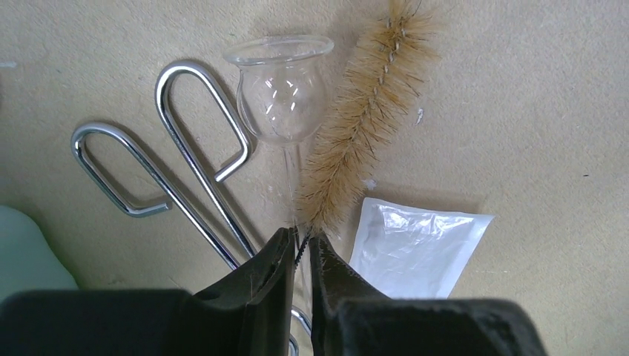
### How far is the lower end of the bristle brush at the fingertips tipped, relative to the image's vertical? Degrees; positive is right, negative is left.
-24

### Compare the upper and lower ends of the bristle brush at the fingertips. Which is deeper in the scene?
lower

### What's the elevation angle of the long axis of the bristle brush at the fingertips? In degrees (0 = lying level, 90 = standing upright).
1°

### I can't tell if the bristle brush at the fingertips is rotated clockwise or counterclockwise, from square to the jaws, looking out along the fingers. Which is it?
clockwise

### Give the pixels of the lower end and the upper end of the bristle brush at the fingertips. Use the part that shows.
(311, 235) and (414, 0)

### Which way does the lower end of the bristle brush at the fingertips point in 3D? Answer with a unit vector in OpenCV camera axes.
x=-0.33, y=0.84, z=0.44

